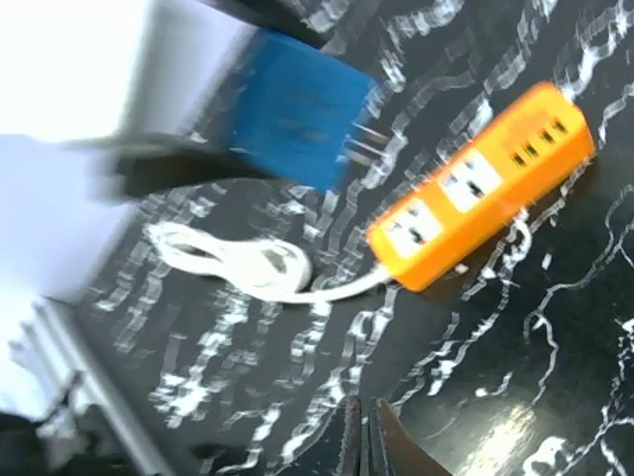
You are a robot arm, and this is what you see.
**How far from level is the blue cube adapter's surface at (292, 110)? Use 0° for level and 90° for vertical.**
52°.

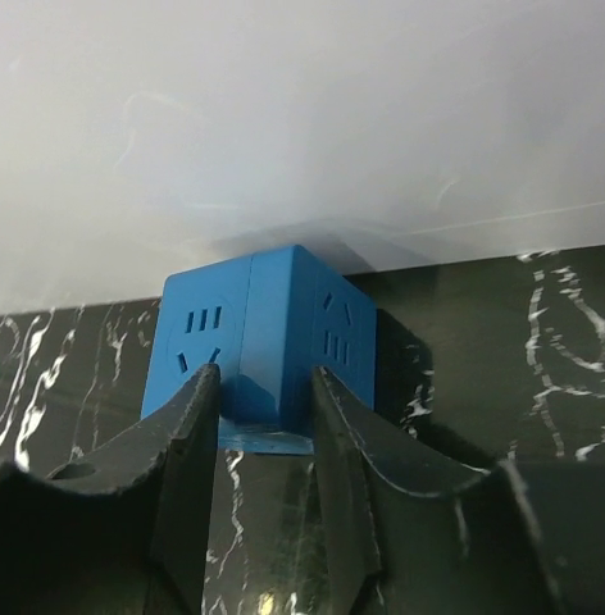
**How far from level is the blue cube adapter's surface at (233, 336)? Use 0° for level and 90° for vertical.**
1°.

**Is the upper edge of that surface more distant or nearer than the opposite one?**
More distant.

